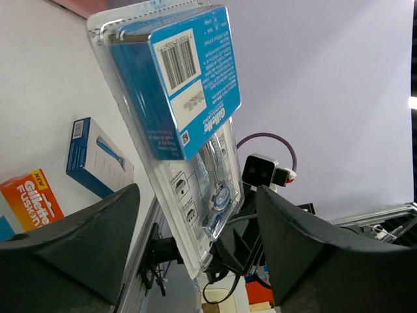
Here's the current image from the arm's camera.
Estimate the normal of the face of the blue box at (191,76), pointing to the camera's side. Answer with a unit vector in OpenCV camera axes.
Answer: [0.85, 0.14, -0.51]
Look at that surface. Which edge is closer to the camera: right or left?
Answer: The left edge.
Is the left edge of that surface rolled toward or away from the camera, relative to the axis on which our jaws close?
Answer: Toward the camera.
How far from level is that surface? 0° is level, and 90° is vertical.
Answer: 34°.
